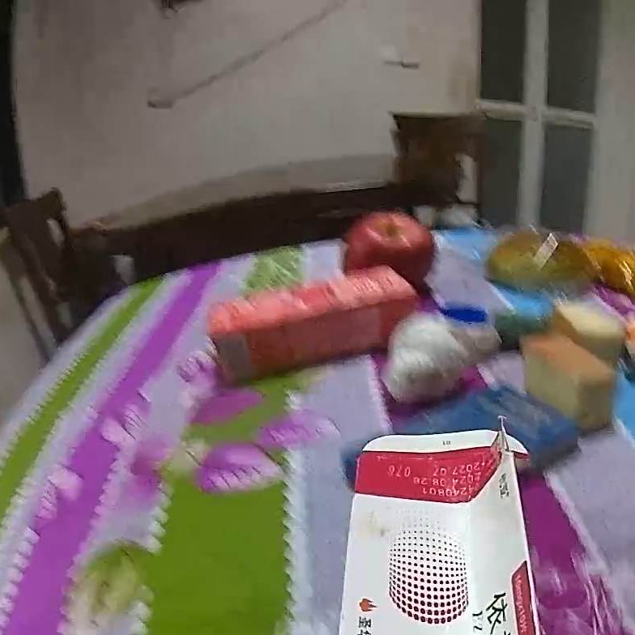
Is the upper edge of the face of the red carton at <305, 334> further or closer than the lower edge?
closer

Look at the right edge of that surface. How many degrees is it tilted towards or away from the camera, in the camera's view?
away by 8°

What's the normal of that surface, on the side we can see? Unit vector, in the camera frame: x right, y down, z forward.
x=0.15, y=0.25, z=-0.96

